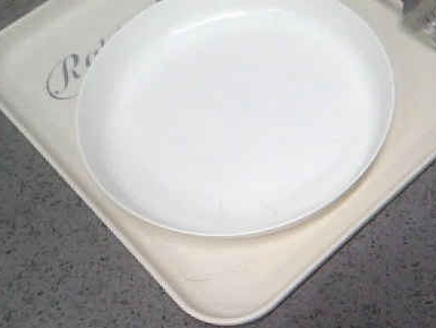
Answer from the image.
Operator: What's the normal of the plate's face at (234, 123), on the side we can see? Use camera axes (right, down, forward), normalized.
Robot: [-0.23, -0.54, -0.81]
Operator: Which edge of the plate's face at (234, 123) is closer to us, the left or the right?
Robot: the right edge
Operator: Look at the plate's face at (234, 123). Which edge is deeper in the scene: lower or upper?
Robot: the upper edge
